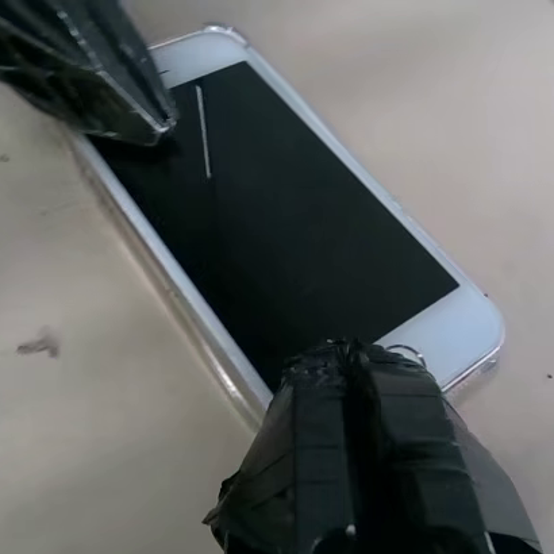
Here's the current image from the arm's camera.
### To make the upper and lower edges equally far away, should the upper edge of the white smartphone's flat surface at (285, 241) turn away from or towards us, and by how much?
Turn it 33 deg towards us.

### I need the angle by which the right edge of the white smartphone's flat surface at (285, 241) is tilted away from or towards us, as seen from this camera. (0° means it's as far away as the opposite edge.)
7 deg away.

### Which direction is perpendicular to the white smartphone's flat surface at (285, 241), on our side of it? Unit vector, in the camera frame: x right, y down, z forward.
[0.09, -0.48, -0.87]

